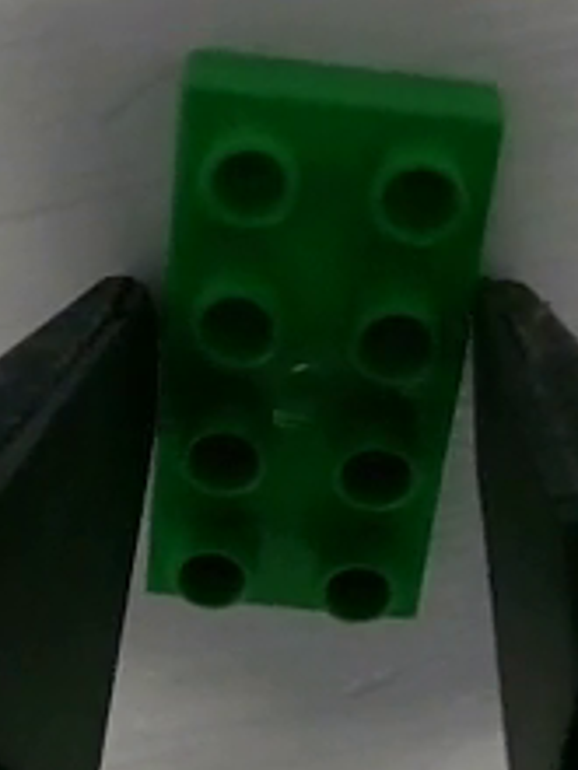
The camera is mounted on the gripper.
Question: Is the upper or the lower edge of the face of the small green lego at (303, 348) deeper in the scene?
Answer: The lower edge.

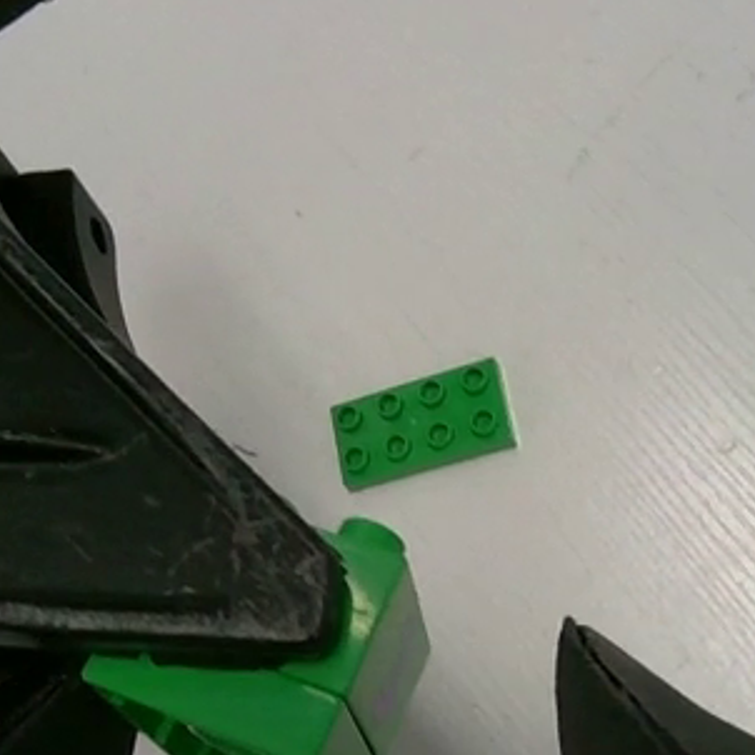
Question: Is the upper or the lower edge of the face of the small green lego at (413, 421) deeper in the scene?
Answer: The upper edge.

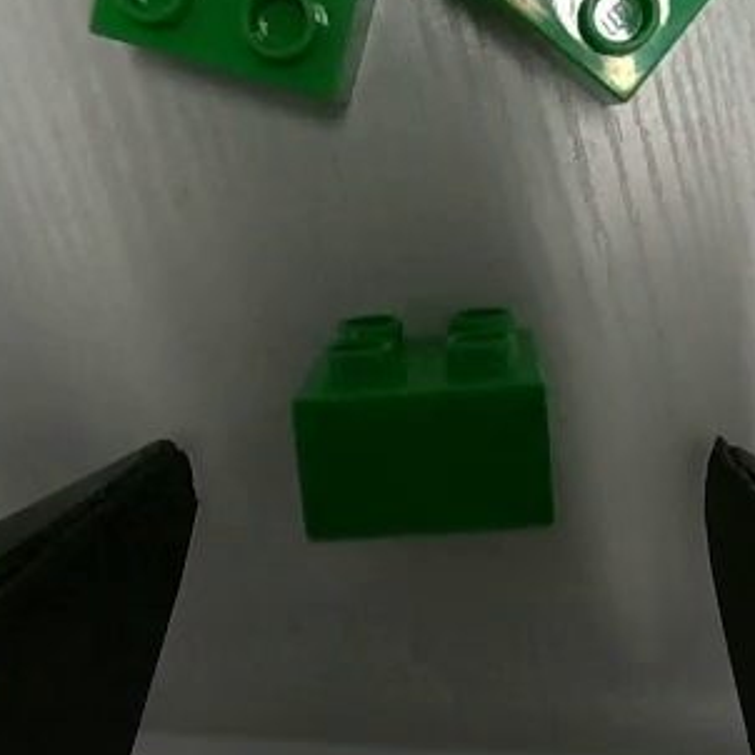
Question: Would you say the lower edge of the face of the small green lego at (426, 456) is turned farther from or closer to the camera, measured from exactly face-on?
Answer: Farther from the camera.

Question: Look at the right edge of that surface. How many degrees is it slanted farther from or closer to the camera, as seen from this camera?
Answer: 3 degrees closer to the camera.

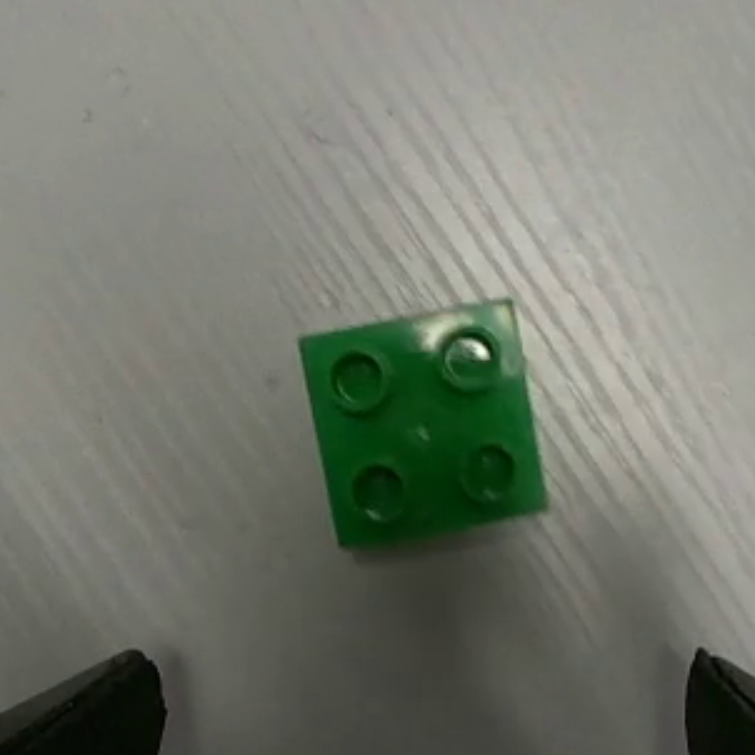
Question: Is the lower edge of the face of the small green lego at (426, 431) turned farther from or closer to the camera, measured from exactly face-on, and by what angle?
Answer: 3 degrees closer to the camera.

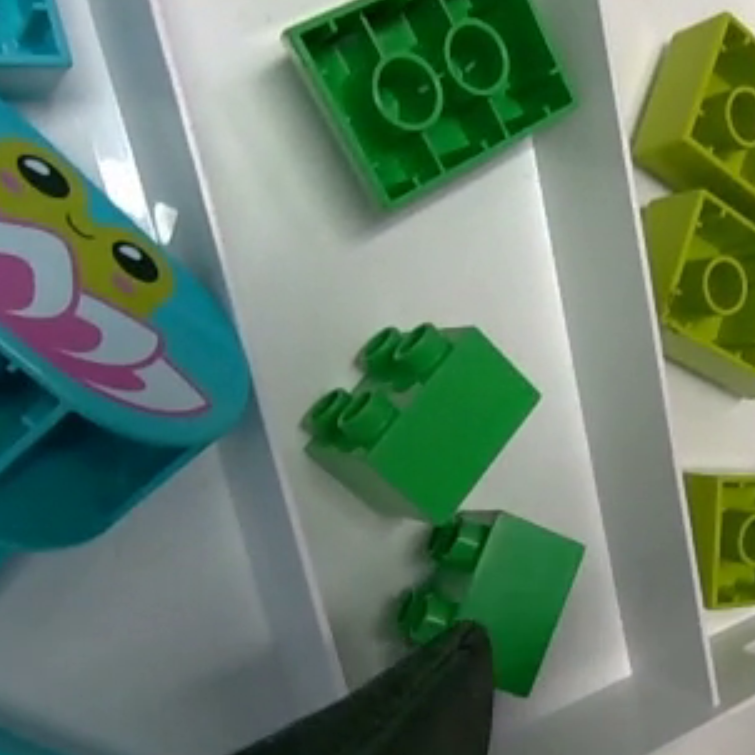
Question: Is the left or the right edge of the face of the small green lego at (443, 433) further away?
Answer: The right edge.

